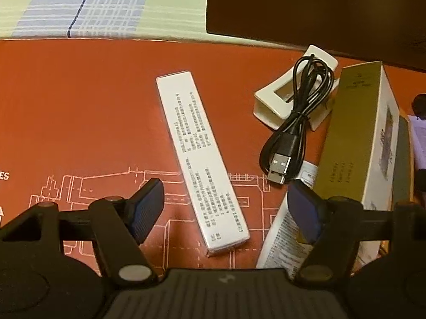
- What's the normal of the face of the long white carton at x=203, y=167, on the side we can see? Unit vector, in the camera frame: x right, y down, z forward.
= x=0.05, y=-0.38, z=-0.92
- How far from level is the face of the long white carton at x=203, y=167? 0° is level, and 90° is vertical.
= 3°
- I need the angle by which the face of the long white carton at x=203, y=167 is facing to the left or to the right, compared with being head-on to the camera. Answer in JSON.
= {"direction": "right", "degrees": 1}
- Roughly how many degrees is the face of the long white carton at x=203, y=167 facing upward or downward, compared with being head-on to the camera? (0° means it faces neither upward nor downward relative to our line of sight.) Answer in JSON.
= {"direction": "up", "degrees": 21}
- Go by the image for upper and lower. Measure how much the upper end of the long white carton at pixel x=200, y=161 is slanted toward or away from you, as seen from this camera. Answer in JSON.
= {"direction": "away", "degrees": 23}
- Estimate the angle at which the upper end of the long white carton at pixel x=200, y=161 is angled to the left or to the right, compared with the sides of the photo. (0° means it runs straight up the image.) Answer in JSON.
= {"direction": "left", "degrees": 19}
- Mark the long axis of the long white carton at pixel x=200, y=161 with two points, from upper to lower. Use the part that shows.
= x=171, y=73 and x=230, y=247
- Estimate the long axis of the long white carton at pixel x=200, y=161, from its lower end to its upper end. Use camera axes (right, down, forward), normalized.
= x=-0.31, y=-0.88, z=0.35
